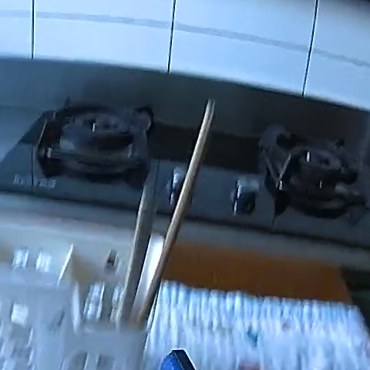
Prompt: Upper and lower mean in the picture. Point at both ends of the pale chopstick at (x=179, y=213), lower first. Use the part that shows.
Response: (x=138, y=325) and (x=214, y=100)

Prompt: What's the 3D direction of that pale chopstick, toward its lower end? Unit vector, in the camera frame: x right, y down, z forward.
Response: [-0.31, 0.93, 0.18]

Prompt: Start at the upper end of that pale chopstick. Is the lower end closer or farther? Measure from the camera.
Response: farther

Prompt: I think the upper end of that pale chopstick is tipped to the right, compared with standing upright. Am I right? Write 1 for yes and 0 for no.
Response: 1

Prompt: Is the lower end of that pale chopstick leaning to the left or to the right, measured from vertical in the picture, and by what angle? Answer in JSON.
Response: {"direction": "left", "degrees": 18}

